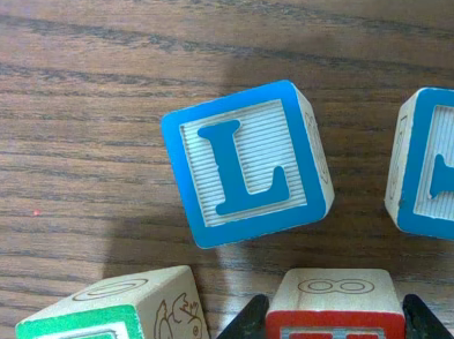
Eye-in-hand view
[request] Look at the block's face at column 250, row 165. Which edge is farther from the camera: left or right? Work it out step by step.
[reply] Normal (right, down, forward): x=-0.34, y=0.04, z=-0.94
Result: Left
